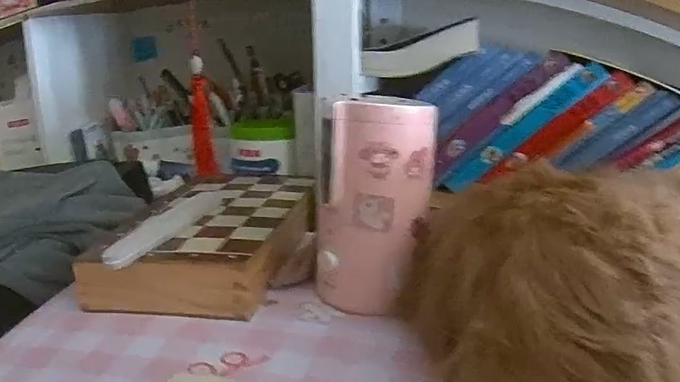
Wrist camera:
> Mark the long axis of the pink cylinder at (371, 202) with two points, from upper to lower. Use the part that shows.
(394, 95) and (347, 311)
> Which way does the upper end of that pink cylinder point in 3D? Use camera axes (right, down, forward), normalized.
(0.18, -0.96, -0.23)
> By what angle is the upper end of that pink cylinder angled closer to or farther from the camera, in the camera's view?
14 deg closer.
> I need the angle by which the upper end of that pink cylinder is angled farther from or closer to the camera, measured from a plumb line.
2 deg farther.
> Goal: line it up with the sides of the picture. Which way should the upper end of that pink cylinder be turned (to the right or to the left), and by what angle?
Turn it 12 deg left.
